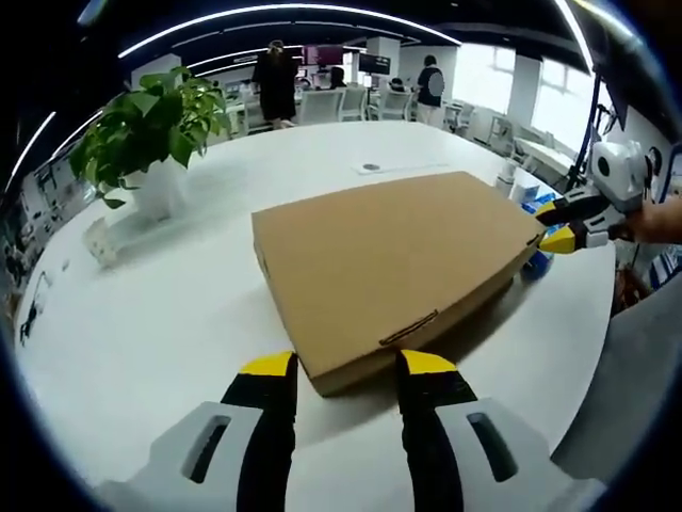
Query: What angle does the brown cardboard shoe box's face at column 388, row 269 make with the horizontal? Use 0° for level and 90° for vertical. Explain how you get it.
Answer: Normal (right, down, forward): (0.01, -0.69, -0.72)
Up: (-0.01, -0.71, -0.70)
Result: 2°.
